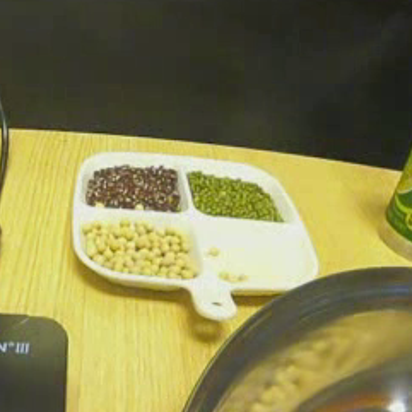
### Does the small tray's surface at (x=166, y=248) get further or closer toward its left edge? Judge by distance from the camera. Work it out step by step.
Normal (right, down, forward): [0.18, -0.84, -0.52]
Result: Closer

